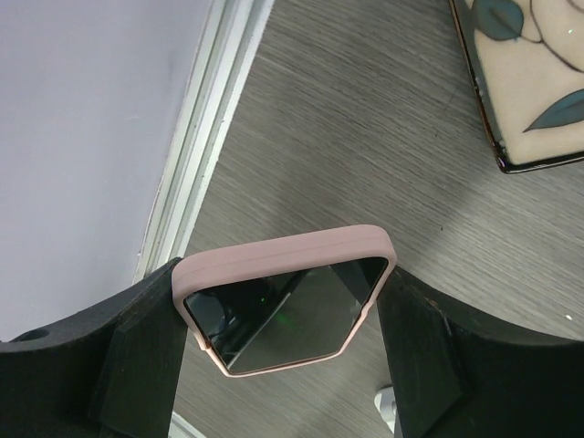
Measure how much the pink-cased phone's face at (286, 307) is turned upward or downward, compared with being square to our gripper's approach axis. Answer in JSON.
{"direction": "down", "degrees": 1}
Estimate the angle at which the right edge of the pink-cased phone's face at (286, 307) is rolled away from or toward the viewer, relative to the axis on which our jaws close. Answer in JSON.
{"direction": "away", "degrees": 12}
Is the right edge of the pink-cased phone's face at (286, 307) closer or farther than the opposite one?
farther
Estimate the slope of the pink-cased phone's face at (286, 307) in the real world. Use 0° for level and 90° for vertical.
46 deg
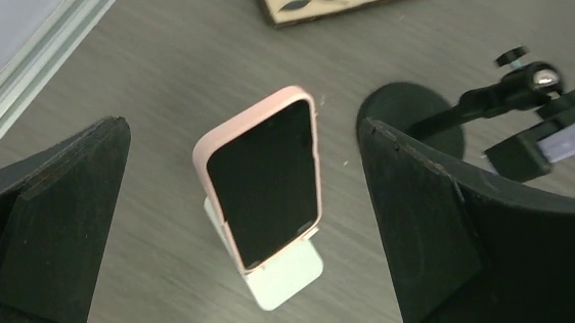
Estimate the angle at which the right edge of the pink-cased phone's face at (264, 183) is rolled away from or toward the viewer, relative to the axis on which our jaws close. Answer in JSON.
{"direction": "away", "degrees": 32}
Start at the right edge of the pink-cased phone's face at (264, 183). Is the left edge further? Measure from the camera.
no
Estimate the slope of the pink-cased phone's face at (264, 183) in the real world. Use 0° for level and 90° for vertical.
60 deg
